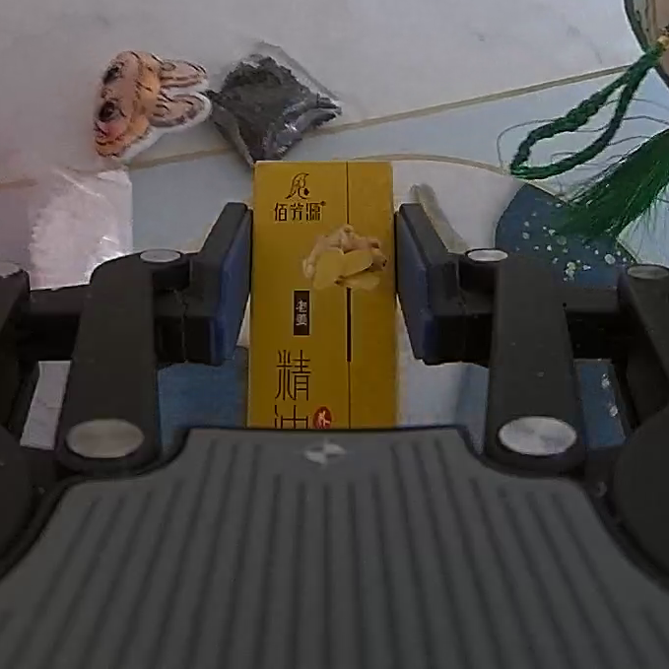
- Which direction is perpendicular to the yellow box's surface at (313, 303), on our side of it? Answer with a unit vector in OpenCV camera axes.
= (-0.04, -0.02, -1.00)
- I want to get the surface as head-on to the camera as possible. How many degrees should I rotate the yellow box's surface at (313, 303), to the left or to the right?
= turn it 4° right
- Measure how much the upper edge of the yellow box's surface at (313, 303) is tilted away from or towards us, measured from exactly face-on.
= 4° away
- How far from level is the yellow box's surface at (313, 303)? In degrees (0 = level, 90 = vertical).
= 23°
